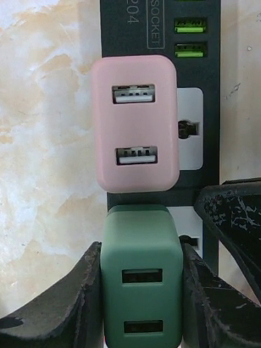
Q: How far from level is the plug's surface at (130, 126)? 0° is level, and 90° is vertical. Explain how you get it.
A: Normal (right, down, forward): (-0.01, 0.09, -1.00)
Up: (-0.02, 0.09, -1.00)
Result: 1°
